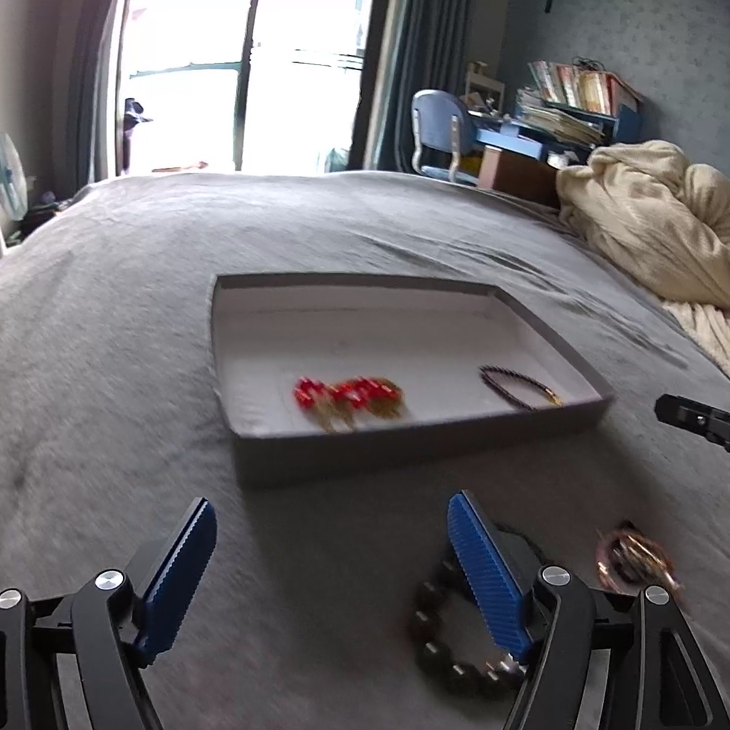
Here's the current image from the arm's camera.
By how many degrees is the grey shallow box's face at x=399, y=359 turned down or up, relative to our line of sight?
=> Up by 57 degrees.
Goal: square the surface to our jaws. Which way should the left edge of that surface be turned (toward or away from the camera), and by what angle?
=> Turn it away from the camera by 8 degrees.
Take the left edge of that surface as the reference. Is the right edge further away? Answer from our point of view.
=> Yes.
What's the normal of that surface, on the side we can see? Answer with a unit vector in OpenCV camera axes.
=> (0.20, -0.81, -0.56)
